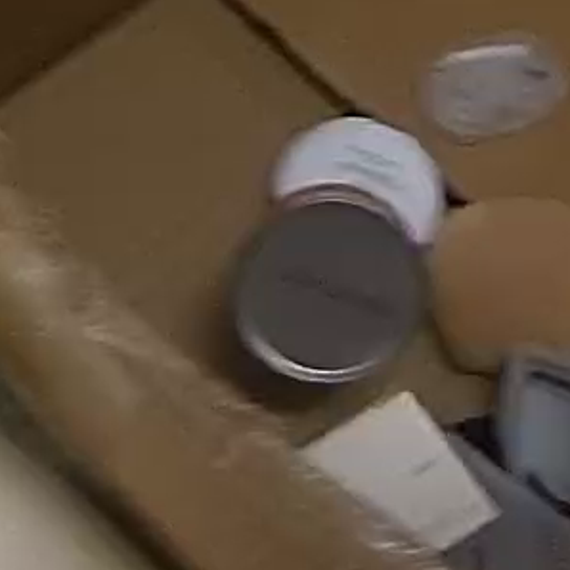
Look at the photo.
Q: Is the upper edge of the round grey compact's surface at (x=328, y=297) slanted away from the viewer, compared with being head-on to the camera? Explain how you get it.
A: Normal (right, down, forward): x=-0.03, y=0.18, z=-0.98
Result: no
